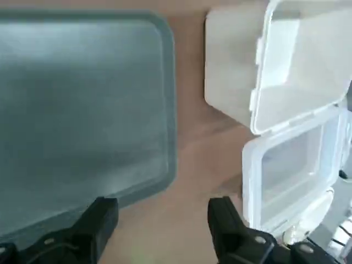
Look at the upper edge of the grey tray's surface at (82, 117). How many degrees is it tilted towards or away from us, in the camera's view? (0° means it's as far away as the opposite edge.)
towards by 19°
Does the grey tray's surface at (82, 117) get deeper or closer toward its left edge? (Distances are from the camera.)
closer
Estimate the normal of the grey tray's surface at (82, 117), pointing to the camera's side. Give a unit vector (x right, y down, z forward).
x=0.52, y=0.38, z=-0.77
